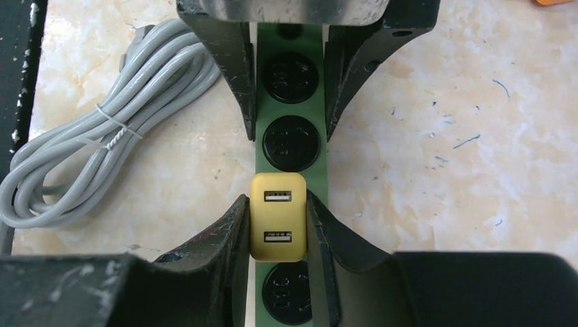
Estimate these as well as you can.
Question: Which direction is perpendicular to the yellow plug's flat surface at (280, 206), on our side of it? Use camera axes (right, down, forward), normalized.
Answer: [0.06, -0.14, -0.99]

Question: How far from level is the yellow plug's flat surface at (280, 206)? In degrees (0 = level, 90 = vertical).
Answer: 1°

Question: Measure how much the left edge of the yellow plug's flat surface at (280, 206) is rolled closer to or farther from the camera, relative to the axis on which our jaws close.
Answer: 3° closer

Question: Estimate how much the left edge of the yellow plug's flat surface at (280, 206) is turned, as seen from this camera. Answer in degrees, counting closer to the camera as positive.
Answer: 2

